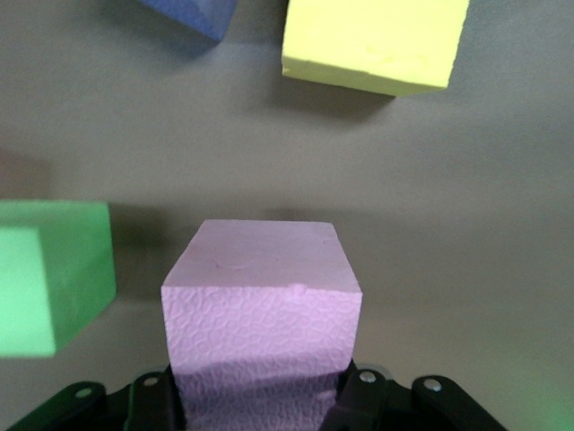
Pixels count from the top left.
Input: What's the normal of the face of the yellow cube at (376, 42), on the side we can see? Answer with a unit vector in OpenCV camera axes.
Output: (0.05, 0.27, -0.96)
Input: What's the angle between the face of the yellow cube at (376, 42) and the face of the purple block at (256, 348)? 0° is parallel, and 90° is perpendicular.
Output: 5 deg.
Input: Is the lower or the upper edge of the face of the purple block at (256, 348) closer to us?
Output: Upper.
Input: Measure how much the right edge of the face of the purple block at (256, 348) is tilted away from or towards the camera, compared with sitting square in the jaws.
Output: 2 deg away.
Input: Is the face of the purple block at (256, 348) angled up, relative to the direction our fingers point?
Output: Nope.
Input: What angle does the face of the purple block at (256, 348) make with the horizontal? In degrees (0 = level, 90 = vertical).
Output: 6 deg.
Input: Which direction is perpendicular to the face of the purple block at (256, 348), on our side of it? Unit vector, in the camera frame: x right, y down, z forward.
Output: (0.04, 0.36, -0.93)
